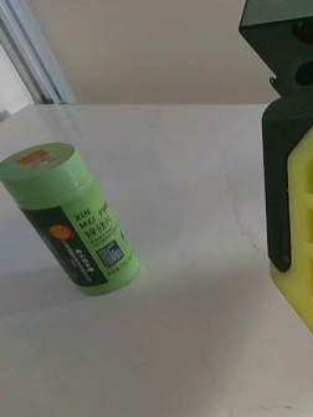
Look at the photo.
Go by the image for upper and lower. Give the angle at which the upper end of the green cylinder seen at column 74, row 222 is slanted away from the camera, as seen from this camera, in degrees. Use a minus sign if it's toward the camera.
-27
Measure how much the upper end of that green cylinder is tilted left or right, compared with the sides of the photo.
32° left
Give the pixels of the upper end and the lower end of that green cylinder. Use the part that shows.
column 27, row 148 and column 116, row 289
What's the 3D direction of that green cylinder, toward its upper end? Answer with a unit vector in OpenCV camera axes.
x=-0.34, y=-0.81, z=-0.47
